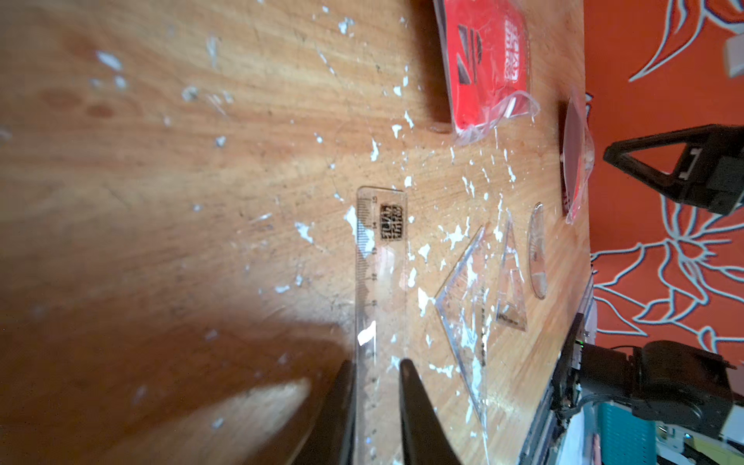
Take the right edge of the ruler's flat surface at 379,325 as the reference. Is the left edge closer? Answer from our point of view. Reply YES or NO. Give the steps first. Normal (right, down, forward): (0.69, 0.02, -0.73)
Result: YES
